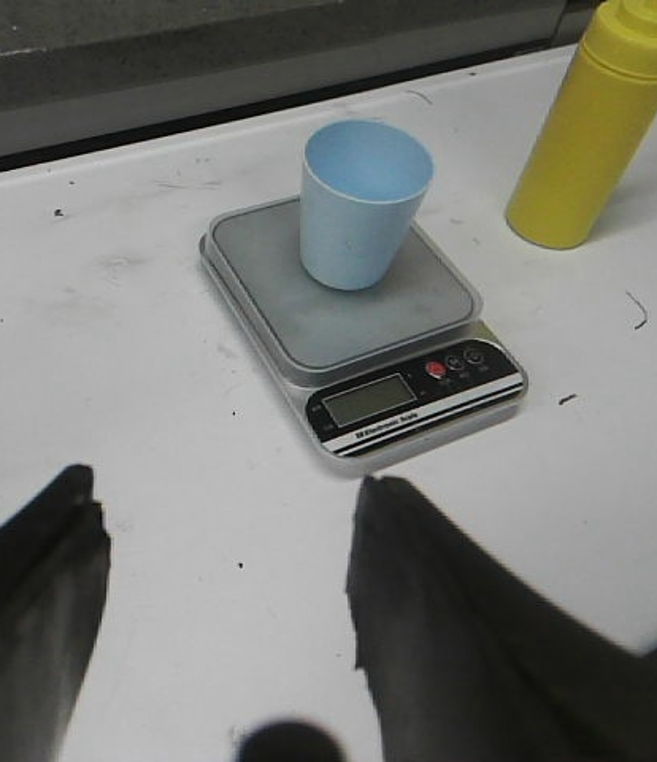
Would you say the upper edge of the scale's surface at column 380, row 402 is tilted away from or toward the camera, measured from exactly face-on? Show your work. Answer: Normal (right, down, forward): [0.23, -0.52, -0.82]
Result: Away from the camera.
